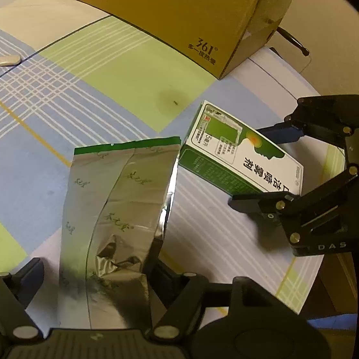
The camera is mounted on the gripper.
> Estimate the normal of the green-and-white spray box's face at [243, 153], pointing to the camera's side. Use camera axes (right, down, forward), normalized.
[0.30, -0.38, -0.87]
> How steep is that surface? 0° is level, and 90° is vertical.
2°
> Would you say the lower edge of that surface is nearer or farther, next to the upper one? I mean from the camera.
nearer
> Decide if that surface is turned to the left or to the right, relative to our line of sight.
right
